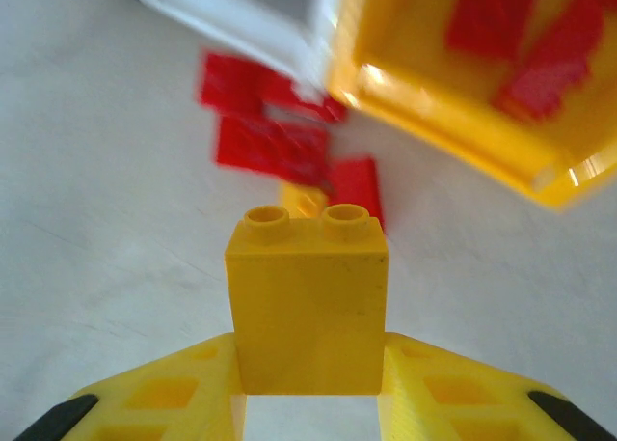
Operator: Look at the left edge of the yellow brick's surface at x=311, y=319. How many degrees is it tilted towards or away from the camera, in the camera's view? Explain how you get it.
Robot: Normal (right, down, forward): (-0.05, 0.36, -0.93)
Result: 3° away from the camera.
